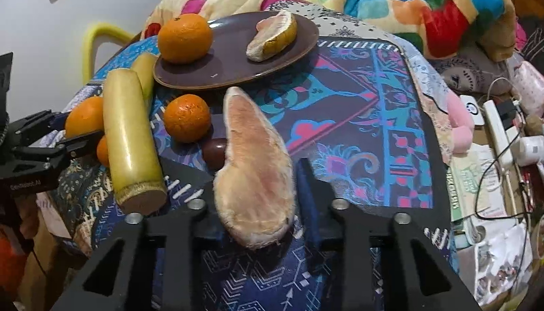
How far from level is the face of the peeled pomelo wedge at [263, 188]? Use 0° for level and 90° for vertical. 33 deg
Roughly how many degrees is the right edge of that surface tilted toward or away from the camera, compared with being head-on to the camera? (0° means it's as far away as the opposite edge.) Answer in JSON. {"direction": "away", "degrees": 27}
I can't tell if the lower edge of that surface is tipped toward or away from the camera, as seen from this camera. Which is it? toward
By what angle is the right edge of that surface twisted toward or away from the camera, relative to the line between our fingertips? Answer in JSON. {"direction": "away", "degrees": 24}
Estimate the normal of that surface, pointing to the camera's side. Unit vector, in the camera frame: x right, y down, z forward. x=0.43, y=-0.58, z=-0.69
